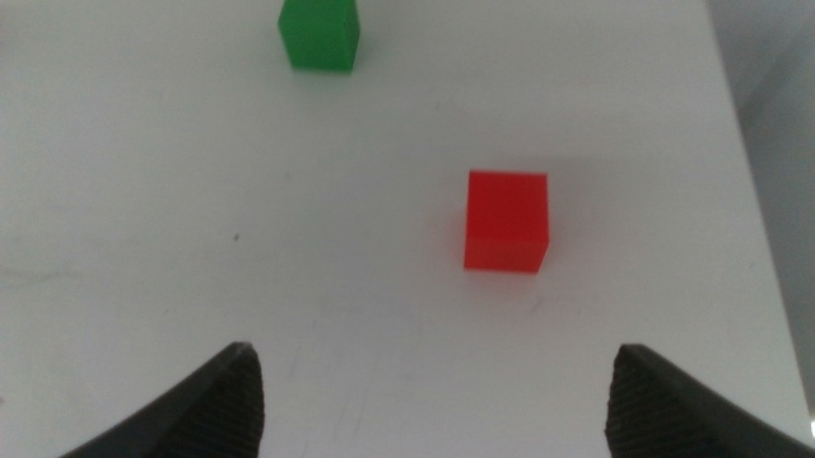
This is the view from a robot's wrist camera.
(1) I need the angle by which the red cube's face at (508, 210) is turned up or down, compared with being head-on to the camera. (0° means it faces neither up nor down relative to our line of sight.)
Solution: 29 degrees up.
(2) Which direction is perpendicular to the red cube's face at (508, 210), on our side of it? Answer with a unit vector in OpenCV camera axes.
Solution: [-0.04, -0.46, -0.89]
